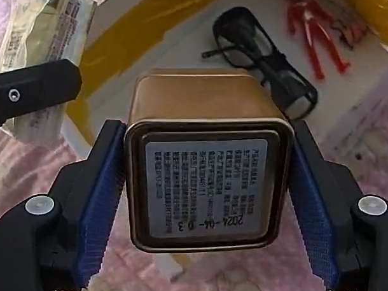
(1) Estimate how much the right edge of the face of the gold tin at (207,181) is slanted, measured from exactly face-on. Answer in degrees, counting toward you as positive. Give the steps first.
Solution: Normal (right, down, forward): x=0.06, y=0.42, z=-0.90
Result: -6
